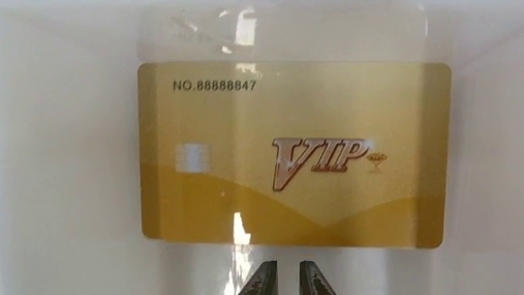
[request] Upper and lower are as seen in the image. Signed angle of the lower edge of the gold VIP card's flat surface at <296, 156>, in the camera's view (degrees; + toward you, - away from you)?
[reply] 1
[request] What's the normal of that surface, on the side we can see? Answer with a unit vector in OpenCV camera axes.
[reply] (-0.09, -0.03, -1.00)
